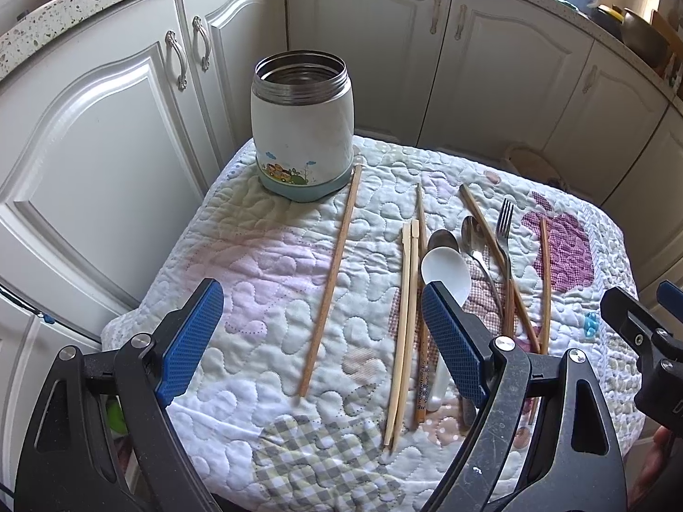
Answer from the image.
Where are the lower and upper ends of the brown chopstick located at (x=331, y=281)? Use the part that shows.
(x=300, y=396) and (x=359, y=164)
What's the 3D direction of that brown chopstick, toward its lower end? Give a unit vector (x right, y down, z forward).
[-0.20, 0.86, -0.47]
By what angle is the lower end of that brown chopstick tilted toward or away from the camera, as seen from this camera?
toward by 27 degrees
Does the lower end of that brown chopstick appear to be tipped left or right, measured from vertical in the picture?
left
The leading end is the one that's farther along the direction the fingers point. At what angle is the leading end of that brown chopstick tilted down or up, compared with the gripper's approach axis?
up by 38 degrees
